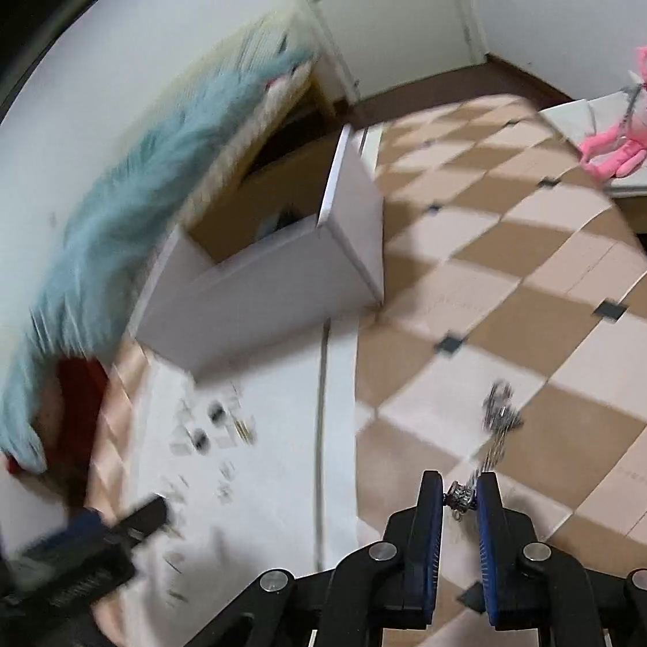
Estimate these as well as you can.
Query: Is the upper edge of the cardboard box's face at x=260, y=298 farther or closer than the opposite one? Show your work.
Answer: Normal (right, down, forward): (-0.04, 0.79, -0.61)
Result: Closer
